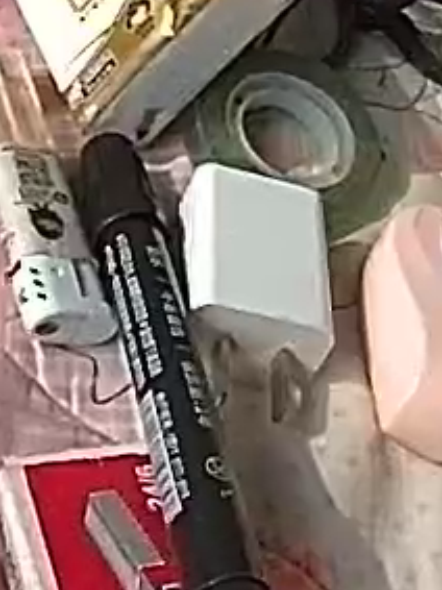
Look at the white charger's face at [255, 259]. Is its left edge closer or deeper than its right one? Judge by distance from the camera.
Closer
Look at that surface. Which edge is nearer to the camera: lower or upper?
The lower edge
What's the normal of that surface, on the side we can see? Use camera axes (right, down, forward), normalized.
x=0.29, y=-0.63, z=-0.72
